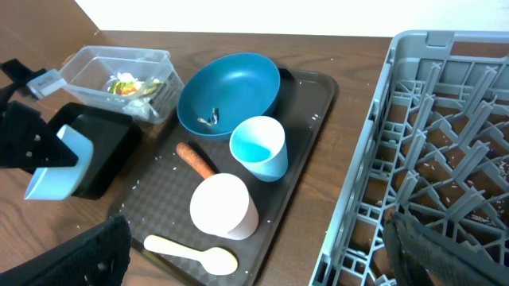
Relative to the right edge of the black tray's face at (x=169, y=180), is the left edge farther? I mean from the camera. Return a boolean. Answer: true
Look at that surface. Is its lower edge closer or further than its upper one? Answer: closer
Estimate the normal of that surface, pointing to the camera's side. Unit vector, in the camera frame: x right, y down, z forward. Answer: x=-0.29, y=-0.52, z=-0.80
